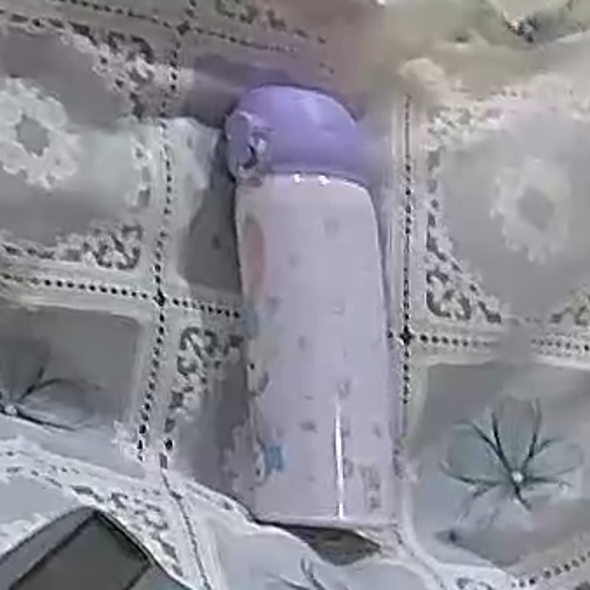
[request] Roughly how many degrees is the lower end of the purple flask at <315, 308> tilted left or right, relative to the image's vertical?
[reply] right by 3 deg
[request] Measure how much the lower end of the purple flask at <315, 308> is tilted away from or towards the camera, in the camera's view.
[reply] towards by 7 deg
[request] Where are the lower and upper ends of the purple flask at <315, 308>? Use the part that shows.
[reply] <320, 532> and <295, 86>
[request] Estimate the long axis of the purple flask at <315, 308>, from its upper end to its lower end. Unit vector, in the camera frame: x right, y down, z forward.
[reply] (0.00, 0.99, -0.13)
